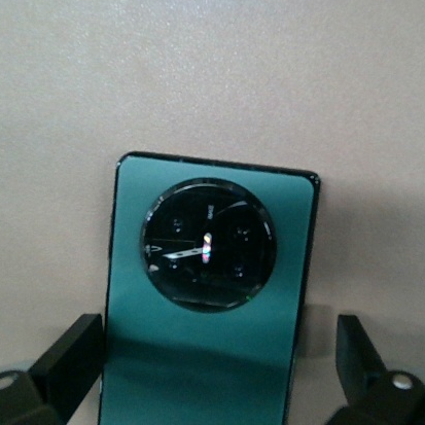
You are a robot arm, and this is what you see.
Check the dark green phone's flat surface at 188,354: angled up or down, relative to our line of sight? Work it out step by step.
Normal (right, down, forward): (-0.12, 0.17, -0.98)
Result: Down.
